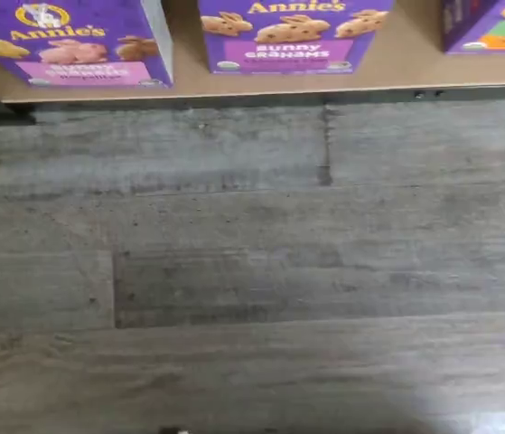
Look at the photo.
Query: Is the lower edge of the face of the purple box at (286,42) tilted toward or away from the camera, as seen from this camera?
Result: away
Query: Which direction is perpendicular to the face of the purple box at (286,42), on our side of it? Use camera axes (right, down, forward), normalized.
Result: x=0.00, y=1.00, z=-0.08
